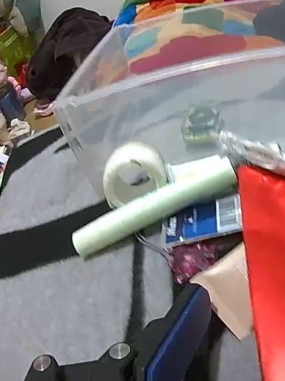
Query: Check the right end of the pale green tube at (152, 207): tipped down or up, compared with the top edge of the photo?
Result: Up.
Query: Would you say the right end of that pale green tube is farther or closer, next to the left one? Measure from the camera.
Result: Closer.
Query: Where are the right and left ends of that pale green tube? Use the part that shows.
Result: (233, 170) and (74, 247)
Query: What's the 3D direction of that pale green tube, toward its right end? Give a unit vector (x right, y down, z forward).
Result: [0.88, -0.40, -0.24]
